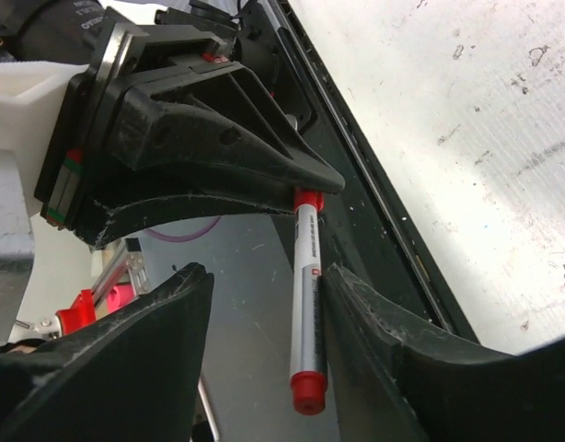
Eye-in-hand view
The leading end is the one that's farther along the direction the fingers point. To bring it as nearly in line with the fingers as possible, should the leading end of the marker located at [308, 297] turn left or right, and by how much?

Turn it 3 deg left.

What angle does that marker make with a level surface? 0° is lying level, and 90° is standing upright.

36 deg.

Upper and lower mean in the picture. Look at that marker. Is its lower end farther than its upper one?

No.

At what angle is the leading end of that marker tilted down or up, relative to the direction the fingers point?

16 deg down.

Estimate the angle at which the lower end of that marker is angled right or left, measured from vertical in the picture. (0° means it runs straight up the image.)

2 deg right.

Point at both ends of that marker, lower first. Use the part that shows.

[311, 414] and [304, 190]

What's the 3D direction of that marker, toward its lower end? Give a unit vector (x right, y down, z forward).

[-0.03, 0.55, -0.83]

